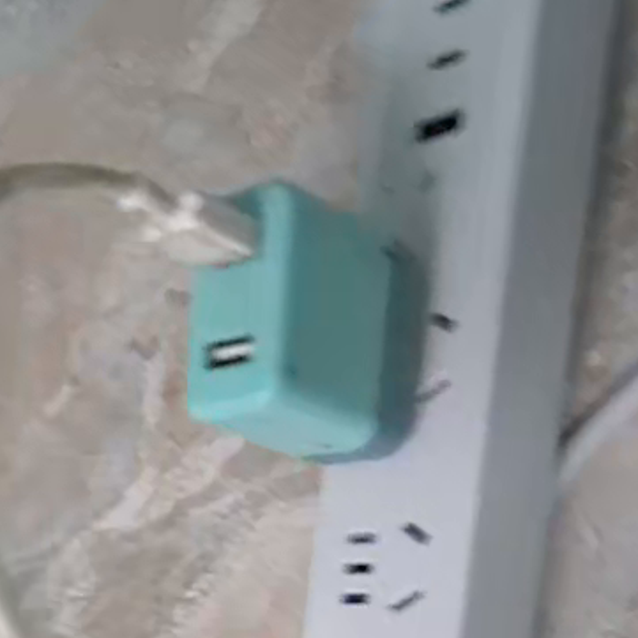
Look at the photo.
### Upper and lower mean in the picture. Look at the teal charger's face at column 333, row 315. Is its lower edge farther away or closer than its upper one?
closer

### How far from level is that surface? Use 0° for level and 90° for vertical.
71°

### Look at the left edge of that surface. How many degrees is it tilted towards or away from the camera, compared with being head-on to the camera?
51° towards the camera

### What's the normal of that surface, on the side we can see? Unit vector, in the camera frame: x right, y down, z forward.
[0.76, -0.15, -0.63]

